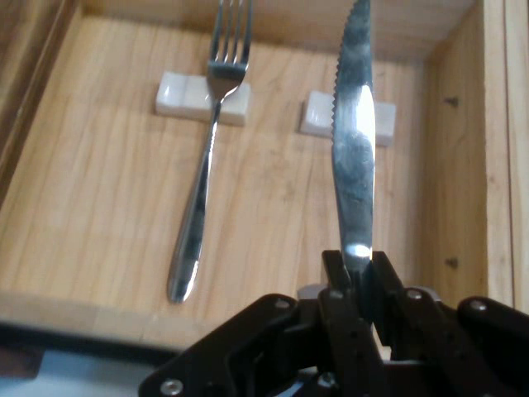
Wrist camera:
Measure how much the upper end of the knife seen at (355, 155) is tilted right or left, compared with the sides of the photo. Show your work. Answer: Ends: upper (353, 0); lower (357, 302)
Result: 1° left
